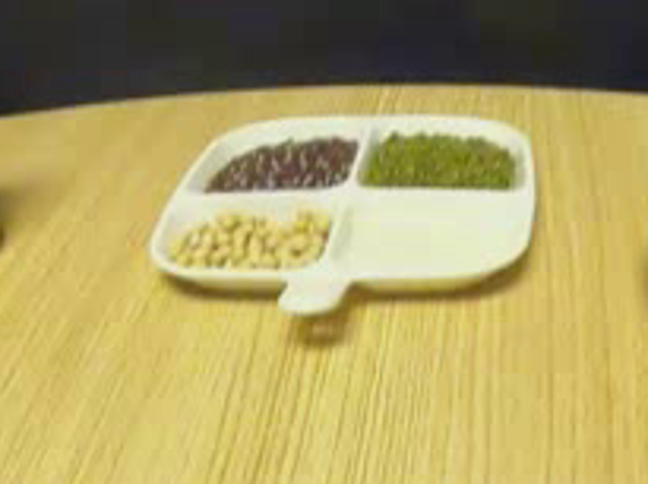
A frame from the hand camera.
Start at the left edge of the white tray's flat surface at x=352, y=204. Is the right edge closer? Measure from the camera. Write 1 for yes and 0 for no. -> 1
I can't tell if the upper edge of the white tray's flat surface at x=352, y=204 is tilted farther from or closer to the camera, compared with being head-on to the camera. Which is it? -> farther from the camera
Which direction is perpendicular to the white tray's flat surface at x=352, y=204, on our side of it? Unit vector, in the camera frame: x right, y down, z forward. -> [-0.12, -0.85, -0.52]
